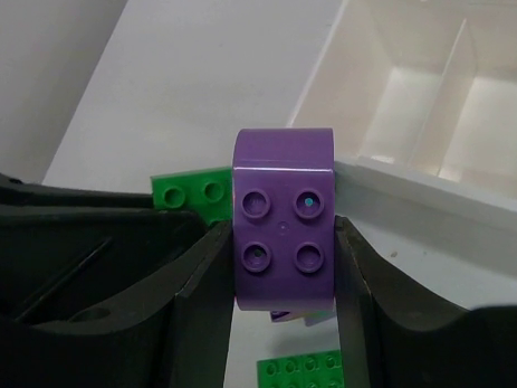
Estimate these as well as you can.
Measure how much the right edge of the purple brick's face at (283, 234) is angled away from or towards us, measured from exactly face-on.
towards by 5°
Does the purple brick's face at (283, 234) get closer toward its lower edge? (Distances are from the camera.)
no
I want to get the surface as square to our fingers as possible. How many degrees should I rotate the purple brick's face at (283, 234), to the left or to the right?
turn it right by 3°
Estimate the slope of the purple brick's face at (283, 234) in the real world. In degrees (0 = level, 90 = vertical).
38°
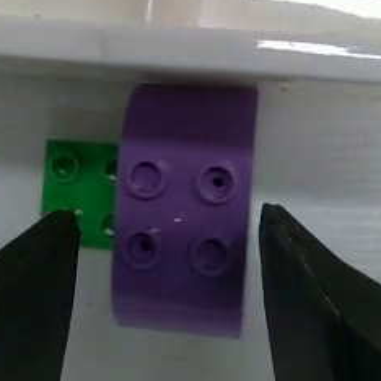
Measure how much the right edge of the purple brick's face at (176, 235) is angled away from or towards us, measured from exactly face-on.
towards by 8°
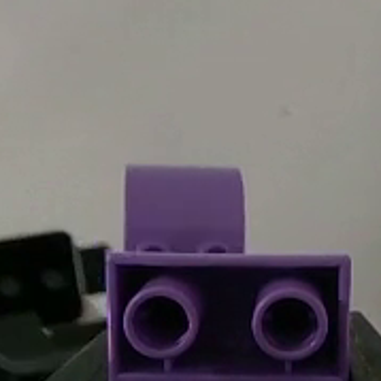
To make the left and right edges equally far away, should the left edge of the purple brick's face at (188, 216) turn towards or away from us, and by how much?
turn it towards us by 7°
